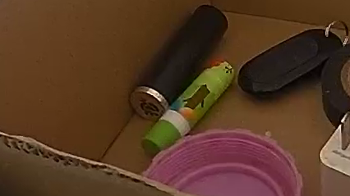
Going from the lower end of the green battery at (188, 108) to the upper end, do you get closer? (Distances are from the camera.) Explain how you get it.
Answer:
Ends: upper (230, 63); lower (146, 153)
Axis, lower to upper (right, down, forward): x=0.61, y=-0.63, z=0.49
Result: No
